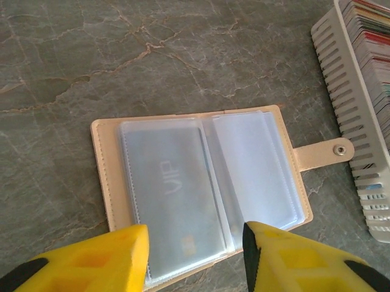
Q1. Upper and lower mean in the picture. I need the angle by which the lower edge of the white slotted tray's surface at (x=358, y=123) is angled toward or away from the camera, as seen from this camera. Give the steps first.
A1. Normal (right, down, forward): x=-0.96, y=0.06, z=-0.28
Result: 1° away.

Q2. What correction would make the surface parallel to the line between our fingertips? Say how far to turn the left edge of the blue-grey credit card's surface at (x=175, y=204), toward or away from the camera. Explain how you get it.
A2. Normal (right, down, forward): x=0.46, y=-0.22, z=-0.86
Line between the fingertips: x=1.00, y=-0.02, z=-0.01
Result: Turn it 28° away from the camera.

